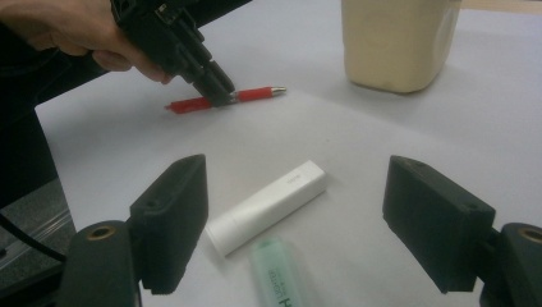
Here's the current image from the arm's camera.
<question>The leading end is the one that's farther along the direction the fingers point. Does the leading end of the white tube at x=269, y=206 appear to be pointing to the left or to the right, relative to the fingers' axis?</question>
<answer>To the right.</answer>
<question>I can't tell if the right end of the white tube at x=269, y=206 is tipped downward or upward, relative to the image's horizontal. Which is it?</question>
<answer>Upward.</answer>
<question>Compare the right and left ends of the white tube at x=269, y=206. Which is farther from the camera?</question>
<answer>The right end.</answer>
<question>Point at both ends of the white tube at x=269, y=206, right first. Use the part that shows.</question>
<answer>x=322, y=170 and x=213, y=243</answer>
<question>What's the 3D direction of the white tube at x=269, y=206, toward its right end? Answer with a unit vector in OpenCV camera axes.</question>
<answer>(0.82, -0.49, 0.29)</answer>
